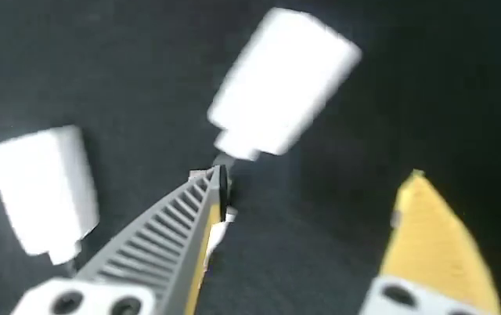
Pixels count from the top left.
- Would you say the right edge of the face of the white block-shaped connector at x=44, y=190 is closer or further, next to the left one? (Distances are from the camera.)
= Closer
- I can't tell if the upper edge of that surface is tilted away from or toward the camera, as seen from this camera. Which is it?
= Toward
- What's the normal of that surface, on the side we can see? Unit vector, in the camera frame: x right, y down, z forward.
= x=-0.09, y=0.26, z=-0.96
